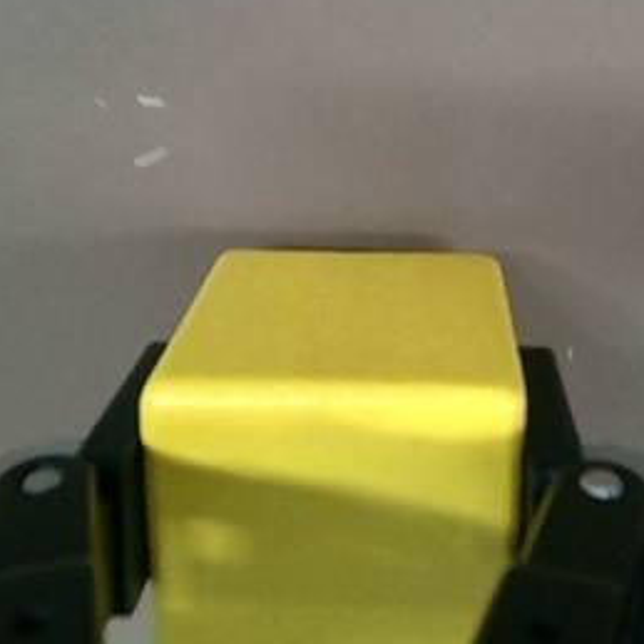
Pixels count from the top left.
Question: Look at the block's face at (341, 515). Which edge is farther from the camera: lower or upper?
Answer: lower

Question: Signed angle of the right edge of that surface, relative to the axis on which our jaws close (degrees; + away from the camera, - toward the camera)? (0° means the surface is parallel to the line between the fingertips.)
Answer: -1

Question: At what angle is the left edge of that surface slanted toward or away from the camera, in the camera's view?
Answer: 5° away

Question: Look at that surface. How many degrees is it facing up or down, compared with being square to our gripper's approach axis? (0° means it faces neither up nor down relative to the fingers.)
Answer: 1° down

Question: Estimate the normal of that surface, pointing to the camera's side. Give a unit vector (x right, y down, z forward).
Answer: (-0.10, 0.40, -0.91)

